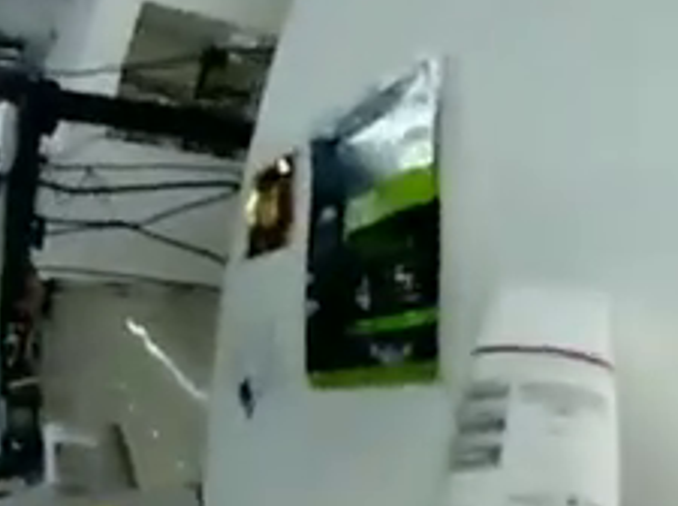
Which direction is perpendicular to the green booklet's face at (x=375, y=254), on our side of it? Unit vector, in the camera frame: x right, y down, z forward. x=-0.85, y=-0.12, z=-0.51
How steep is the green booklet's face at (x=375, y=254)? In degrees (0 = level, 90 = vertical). 2°.
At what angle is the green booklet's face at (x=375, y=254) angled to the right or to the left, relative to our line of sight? 56° to the left.
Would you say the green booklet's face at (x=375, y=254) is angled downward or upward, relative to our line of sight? Upward.
